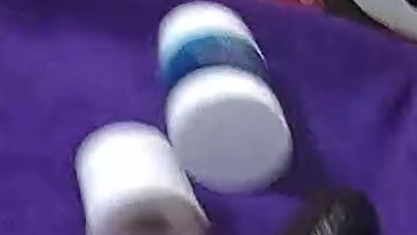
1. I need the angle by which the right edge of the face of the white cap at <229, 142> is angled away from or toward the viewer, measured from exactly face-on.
away by 5°
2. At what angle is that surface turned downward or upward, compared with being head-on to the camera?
down by 29°
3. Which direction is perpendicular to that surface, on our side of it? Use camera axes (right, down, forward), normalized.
(0.06, 0.45, -0.89)
